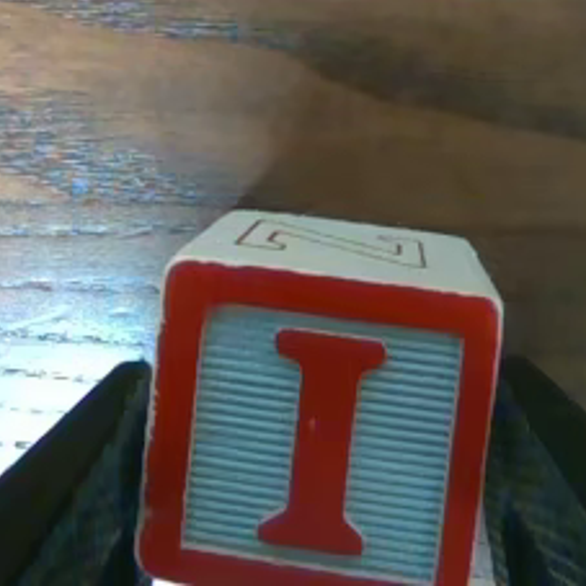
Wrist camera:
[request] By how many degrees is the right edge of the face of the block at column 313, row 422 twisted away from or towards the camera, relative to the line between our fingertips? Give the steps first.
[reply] Normal (right, down, forward): [-0.10, 0.20, -0.98]
Line between the fingertips: [1.00, 0.01, -0.03]
Result: 4 degrees towards
